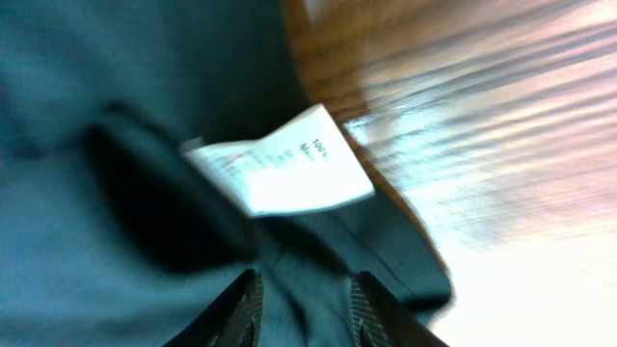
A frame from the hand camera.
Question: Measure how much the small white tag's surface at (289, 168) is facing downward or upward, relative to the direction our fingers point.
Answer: Down by 15°

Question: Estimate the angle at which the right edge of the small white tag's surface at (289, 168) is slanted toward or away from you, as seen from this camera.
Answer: Toward by 3°

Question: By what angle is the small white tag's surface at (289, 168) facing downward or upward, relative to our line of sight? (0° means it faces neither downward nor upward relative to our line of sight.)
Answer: Down by 39°

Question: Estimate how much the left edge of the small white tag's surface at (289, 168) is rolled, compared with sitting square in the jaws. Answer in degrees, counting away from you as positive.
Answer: 0

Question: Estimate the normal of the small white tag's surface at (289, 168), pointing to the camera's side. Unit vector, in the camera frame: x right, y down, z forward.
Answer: (0.00, 0.64, -0.77)

